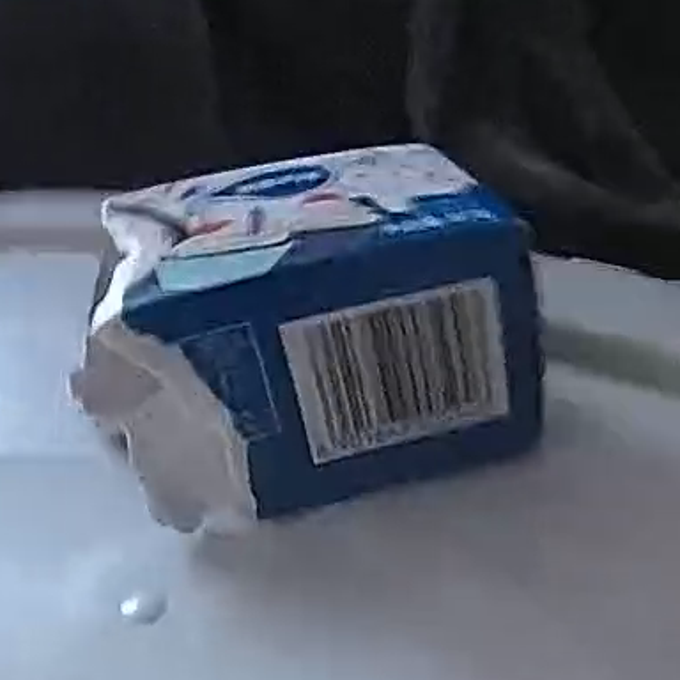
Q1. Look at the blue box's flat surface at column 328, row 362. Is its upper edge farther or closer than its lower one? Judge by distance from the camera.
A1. Closer

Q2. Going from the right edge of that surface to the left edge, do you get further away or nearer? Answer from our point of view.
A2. Nearer

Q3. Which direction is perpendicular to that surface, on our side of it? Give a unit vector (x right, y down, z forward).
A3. [0.30, 0.35, -0.89]

